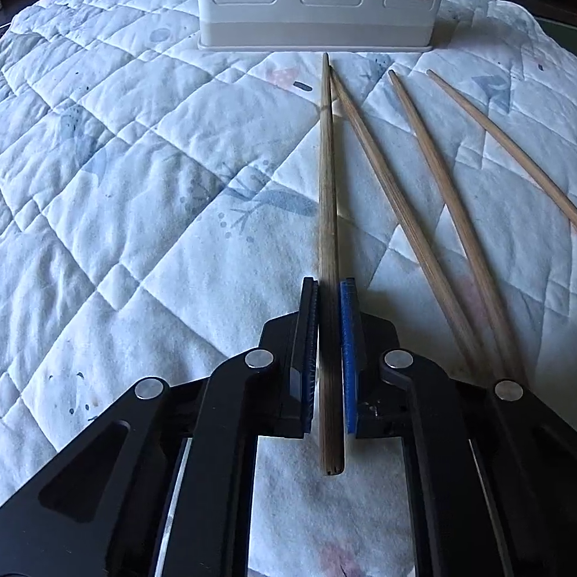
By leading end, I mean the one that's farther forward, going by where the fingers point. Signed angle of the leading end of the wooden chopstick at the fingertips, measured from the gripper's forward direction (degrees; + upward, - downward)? 35
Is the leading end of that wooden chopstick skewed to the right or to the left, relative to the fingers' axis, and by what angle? 1° left.
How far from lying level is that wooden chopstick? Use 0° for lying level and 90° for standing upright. 1°.
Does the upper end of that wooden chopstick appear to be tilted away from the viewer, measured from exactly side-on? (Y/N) Y
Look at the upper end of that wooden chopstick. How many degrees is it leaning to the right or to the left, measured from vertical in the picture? 1° left.
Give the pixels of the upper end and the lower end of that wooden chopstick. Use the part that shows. (x=325, y=53) and (x=332, y=474)
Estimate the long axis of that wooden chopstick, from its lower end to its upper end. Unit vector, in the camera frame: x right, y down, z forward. x=0.05, y=-0.90, z=0.43
